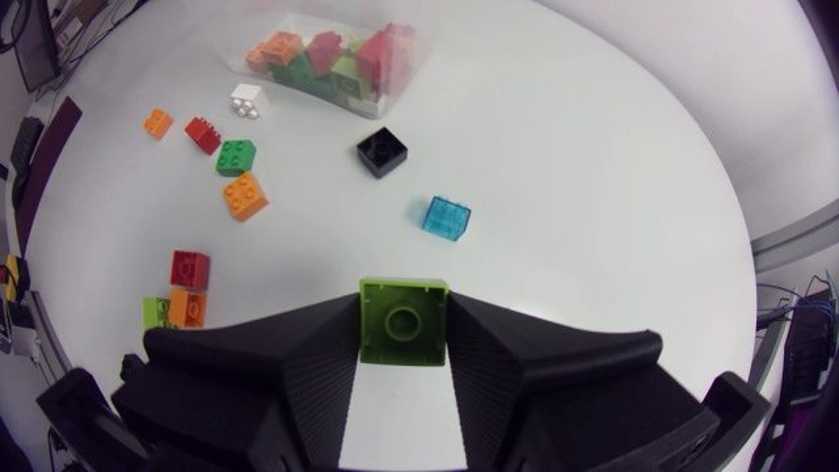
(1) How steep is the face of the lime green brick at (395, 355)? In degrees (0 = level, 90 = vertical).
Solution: 19°
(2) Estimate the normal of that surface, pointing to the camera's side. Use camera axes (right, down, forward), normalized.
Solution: x=0.00, y=0.06, z=-1.00
